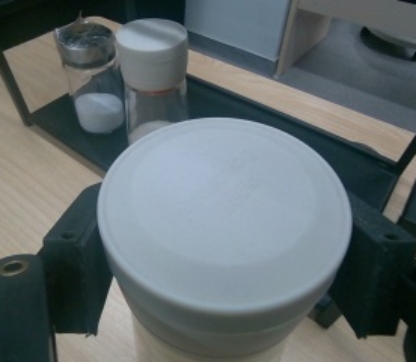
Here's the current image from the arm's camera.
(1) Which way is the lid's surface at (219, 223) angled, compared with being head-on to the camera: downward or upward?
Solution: up
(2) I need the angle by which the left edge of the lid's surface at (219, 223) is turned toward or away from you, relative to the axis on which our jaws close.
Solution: 1 degree away
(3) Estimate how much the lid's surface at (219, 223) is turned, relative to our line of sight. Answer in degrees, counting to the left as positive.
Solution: -6
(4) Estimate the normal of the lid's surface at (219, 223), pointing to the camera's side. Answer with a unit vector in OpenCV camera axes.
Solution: [0.05, -0.68, -0.74]
